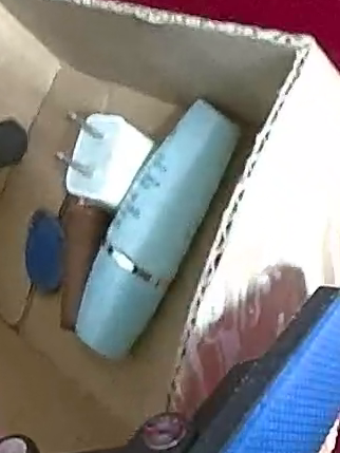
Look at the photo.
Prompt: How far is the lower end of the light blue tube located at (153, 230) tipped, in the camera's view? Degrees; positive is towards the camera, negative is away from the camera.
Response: -8

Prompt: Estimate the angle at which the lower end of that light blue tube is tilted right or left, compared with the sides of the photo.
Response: 26 degrees left

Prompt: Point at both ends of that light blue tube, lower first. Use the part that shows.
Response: (99, 353) and (218, 110)

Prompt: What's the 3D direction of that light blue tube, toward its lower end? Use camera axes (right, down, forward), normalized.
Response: x=-0.50, y=0.86, z=0.12

